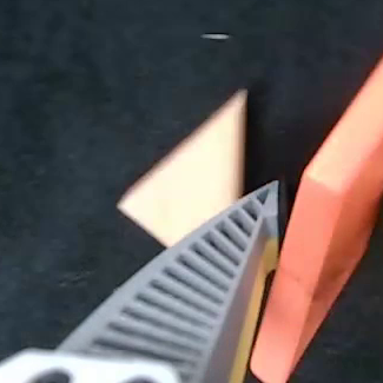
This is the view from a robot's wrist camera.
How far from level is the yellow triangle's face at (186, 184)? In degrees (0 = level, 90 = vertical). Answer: 2 deg
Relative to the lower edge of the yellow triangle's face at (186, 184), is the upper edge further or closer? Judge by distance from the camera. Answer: closer
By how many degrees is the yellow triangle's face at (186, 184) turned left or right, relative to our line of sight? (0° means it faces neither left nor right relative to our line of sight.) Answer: left by 9 deg
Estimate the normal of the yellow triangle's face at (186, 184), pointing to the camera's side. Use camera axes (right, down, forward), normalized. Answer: [-0.14, 0.44, -0.89]
